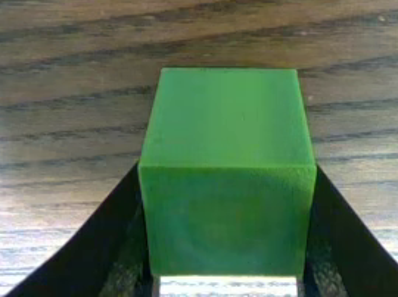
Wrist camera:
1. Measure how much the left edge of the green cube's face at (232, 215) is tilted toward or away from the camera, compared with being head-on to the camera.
0°
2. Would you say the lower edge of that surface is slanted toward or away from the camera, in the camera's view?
Away from the camera
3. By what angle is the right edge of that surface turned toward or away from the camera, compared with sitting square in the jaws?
1° away from the camera
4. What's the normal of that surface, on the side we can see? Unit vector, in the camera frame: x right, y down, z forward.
[-0.06, 0.61, -0.79]
